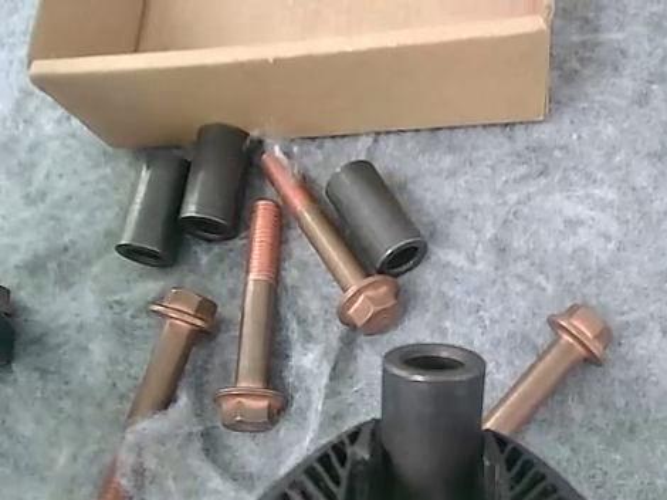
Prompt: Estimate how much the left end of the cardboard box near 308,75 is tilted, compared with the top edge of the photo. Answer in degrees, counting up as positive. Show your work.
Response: Ends: left 31,82; right 548,71
Result: -1

